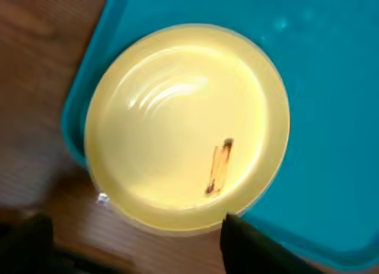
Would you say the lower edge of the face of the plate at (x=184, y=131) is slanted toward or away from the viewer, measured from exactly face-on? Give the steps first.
Normal (right, down, forward): (0.29, 0.29, -0.91)
Result: Away
